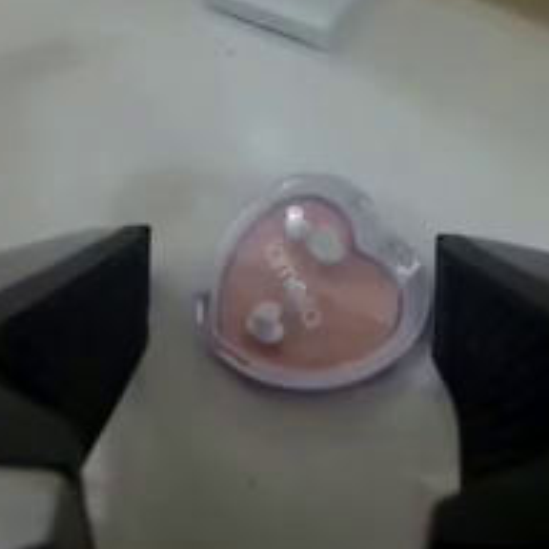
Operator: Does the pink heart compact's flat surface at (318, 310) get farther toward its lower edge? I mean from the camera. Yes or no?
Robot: no
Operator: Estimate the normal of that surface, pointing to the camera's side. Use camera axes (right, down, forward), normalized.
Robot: [-0.07, -0.28, -0.96]
